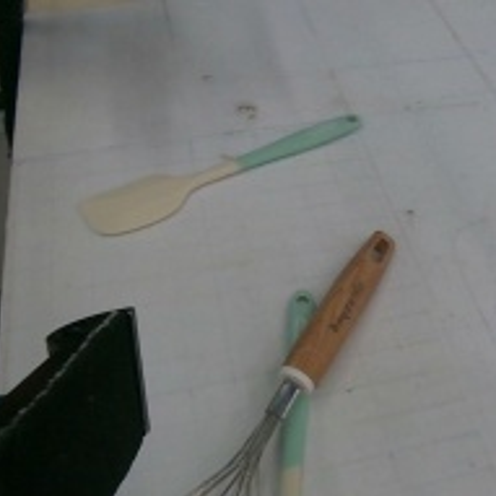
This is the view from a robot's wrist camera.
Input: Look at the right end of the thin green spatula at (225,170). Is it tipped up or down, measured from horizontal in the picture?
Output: Up.
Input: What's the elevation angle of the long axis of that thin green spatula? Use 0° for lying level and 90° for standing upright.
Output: 0 deg.
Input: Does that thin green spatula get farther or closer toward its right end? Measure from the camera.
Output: Farther.
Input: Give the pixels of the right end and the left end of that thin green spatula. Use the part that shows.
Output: (358,118) and (86,224)
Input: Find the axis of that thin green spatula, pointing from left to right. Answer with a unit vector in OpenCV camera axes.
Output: x=0.88, y=-0.40, z=0.27
